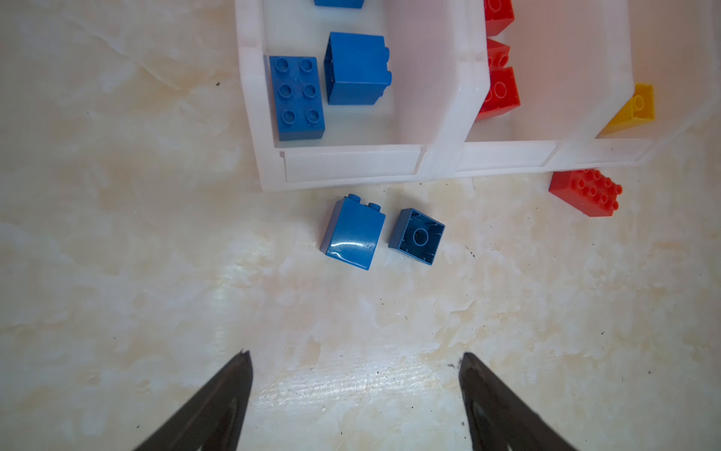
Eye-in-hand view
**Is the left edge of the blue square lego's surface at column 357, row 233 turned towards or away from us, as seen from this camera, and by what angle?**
Towards by 14°.

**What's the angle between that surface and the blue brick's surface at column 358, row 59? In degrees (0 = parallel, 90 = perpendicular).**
2°.

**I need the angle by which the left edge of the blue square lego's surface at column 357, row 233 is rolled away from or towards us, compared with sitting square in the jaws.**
Towards by 14°.

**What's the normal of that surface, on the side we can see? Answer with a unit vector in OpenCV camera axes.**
x=0.25, y=-0.01, z=-0.97

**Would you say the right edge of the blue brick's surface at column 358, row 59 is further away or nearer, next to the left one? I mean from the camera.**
Further away.

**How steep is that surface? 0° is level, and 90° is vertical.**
2°.

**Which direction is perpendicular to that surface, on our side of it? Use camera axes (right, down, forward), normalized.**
x=0.25, y=0.02, z=-0.97

